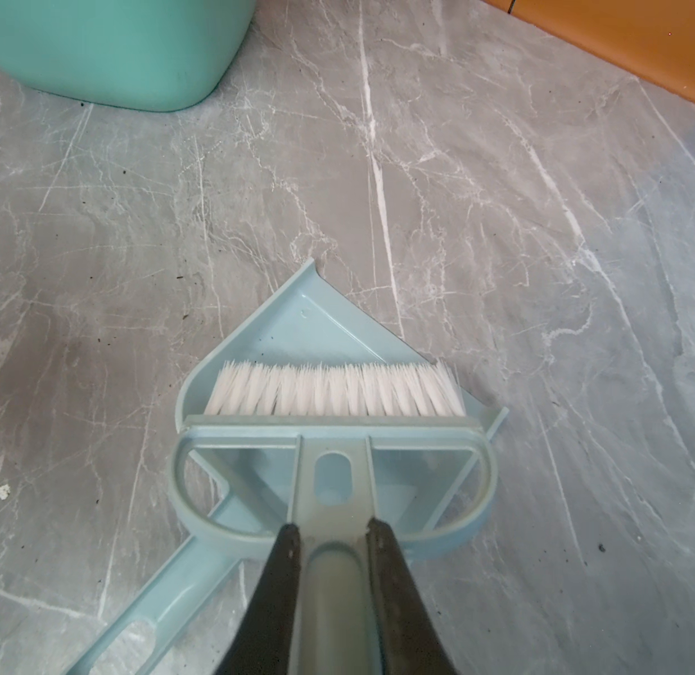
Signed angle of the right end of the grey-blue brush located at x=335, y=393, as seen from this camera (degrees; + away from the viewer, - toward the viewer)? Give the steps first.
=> Ends: right x=466, y=395; left x=203, y=390
Axis, left to right (right, down, forward): [1.00, 0.02, 0.03]
Result: 0
